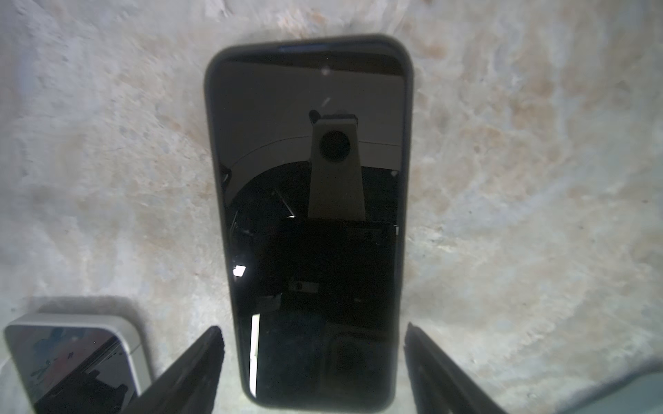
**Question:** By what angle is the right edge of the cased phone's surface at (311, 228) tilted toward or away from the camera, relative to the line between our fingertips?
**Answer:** toward the camera by 5 deg

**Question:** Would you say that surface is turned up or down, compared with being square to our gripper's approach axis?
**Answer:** up

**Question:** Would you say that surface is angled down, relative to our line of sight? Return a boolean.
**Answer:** true

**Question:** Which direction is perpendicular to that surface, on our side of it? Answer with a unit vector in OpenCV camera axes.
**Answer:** x=-0.01, y=0.21, z=-0.98

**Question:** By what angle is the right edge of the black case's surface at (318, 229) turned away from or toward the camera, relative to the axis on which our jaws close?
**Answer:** toward the camera by 5 deg

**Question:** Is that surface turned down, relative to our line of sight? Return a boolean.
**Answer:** true

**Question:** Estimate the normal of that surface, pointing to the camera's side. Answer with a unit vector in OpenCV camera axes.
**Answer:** x=-0.01, y=0.21, z=-0.98

